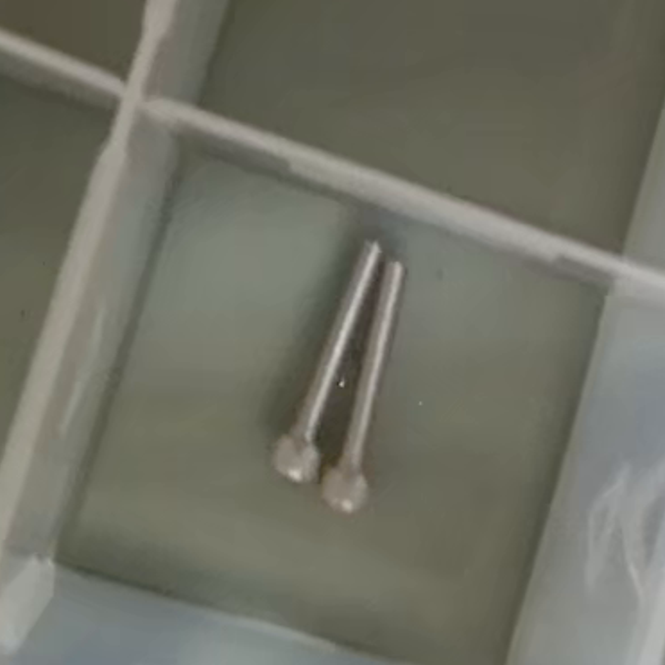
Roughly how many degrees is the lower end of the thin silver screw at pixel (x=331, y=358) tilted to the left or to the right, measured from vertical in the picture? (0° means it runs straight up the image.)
21 degrees to the left
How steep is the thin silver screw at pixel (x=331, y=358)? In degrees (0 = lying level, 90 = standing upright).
3 degrees
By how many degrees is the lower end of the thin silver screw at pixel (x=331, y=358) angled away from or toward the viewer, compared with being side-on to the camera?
1 degree away from the viewer
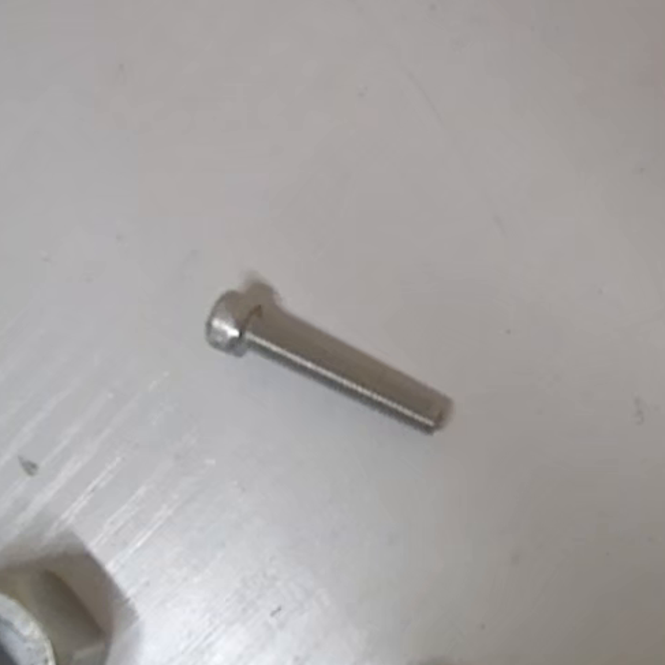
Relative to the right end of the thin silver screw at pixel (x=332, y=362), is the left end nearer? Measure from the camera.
No
